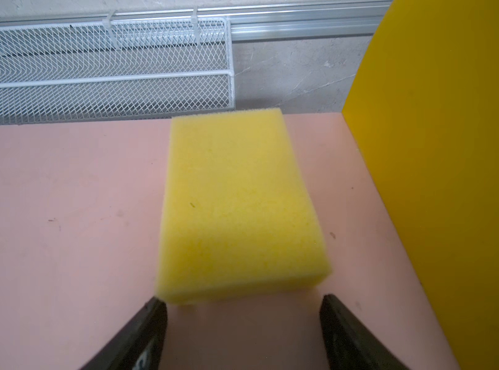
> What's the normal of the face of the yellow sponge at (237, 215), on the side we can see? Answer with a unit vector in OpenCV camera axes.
(0.01, -0.55, -0.83)
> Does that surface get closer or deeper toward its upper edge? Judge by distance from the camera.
deeper
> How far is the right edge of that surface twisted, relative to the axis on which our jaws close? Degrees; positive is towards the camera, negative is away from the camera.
1
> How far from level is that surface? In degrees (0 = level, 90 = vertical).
2 deg
